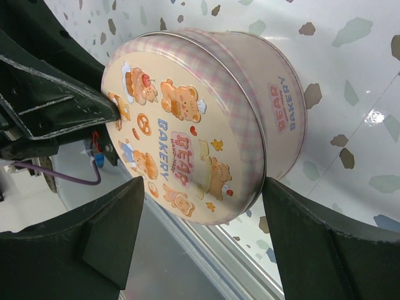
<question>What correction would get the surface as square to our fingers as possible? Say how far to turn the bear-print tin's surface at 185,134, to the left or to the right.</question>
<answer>Turn it right by 40°.</answer>
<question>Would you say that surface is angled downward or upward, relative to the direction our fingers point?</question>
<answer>Up.</answer>
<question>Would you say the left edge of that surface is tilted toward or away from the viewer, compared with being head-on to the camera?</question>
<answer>Away.</answer>
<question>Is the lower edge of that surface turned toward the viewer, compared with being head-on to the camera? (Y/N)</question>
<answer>N</answer>
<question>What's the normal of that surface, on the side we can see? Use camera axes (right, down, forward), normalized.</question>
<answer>x=-0.64, y=0.41, z=-0.66</answer>
